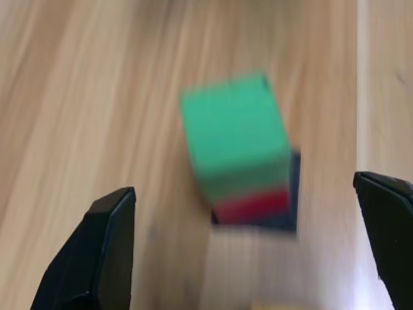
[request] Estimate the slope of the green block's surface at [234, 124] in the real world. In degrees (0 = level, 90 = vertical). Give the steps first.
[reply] Normal (right, down, forward): [-0.15, -0.37, -0.92]
Up: [-0.15, -0.40, -0.91]
Result: 2 degrees.
